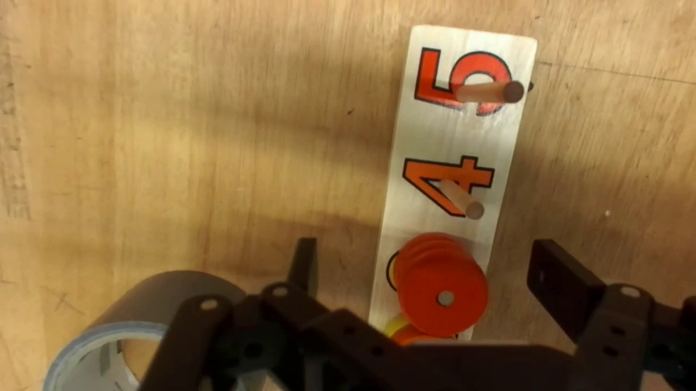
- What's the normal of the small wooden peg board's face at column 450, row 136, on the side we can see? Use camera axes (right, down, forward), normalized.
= (-0.01, 0.25, -0.97)
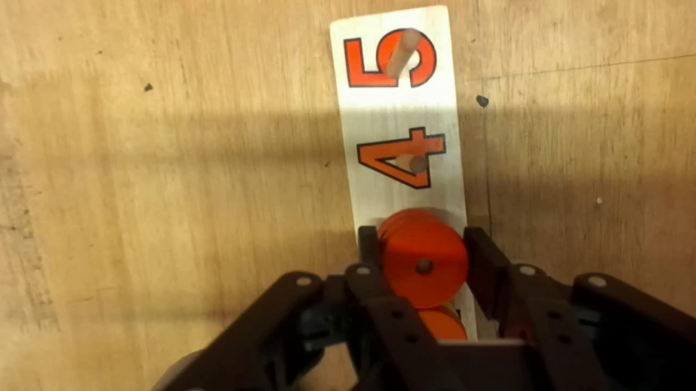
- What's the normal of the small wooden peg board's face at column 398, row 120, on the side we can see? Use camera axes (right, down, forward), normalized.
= (-0.02, 0.13, -0.99)
